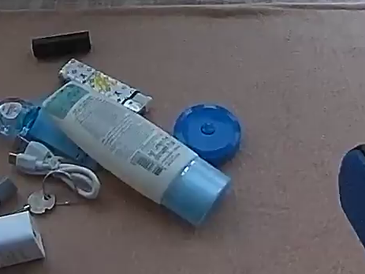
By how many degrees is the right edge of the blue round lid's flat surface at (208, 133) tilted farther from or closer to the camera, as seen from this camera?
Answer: Farther from the camera by 4°
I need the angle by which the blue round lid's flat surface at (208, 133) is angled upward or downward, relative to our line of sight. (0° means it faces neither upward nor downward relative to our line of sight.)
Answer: Upward by 36°
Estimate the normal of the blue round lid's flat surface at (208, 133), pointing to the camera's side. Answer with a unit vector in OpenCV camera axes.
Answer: x=0.02, y=-0.58, z=-0.81
